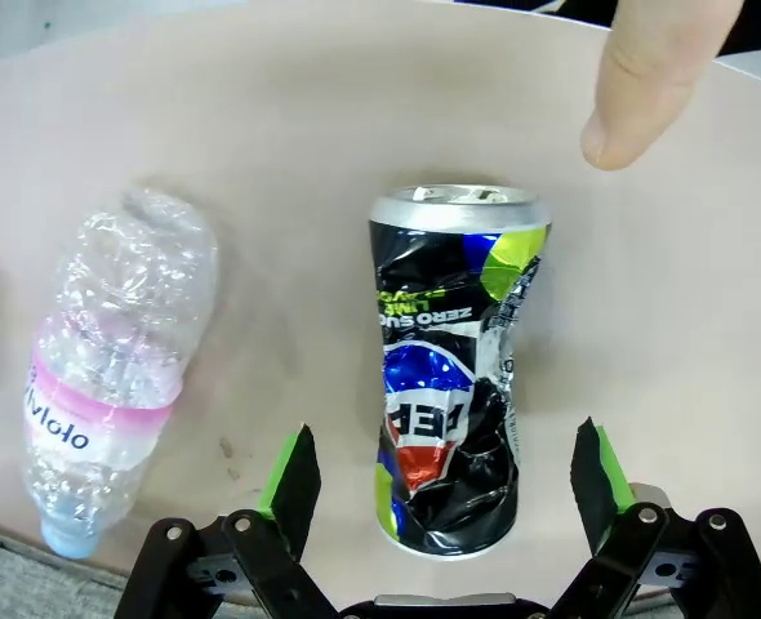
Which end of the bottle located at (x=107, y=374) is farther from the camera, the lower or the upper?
lower
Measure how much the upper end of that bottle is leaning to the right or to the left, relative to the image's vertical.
17° right
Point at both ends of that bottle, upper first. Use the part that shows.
(x=176, y=198) and (x=69, y=558)
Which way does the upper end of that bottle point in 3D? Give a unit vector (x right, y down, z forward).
(0.50, -0.85, -0.18)
